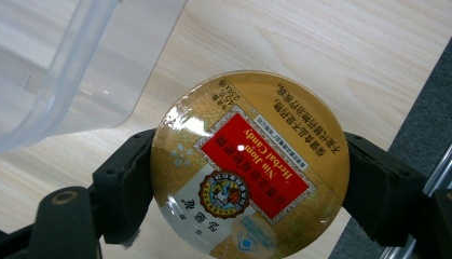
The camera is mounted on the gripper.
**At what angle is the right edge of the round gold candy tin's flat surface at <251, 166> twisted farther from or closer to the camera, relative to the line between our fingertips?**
2 deg closer.

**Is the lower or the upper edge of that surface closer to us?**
Upper.

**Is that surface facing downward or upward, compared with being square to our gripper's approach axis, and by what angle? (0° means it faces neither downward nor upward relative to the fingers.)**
12 deg up.

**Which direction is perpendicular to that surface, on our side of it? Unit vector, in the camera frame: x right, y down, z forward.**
[-0.02, 0.10, -1.00]

